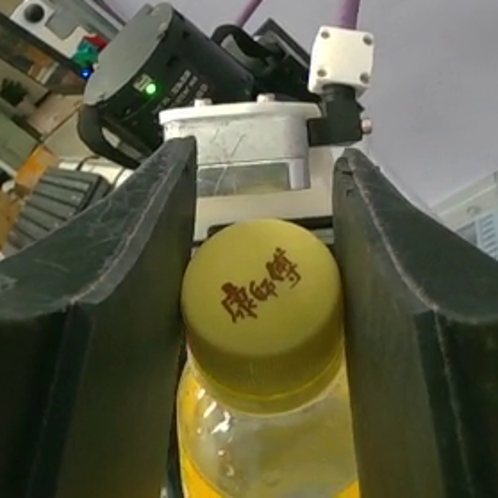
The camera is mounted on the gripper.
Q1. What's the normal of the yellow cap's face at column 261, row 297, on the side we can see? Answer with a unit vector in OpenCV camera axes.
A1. x=-0.06, y=-0.40, z=-0.91

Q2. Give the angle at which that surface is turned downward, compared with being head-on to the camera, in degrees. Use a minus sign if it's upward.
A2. -20

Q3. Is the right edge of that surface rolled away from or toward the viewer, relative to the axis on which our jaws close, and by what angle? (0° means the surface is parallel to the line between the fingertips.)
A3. Toward by 2°

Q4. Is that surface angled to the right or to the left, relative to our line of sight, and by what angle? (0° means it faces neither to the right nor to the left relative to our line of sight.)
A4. Left by 3°

